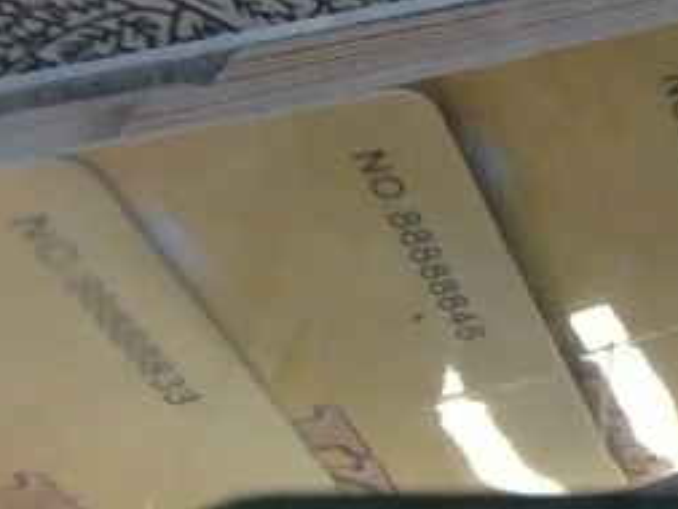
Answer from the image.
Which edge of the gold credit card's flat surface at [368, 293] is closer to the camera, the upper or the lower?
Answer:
upper
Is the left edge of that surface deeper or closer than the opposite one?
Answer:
deeper
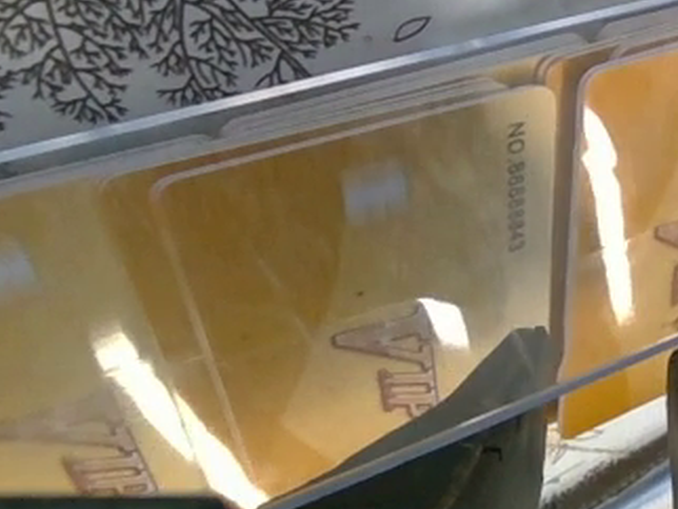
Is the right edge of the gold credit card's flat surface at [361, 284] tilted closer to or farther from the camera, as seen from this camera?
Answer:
farther
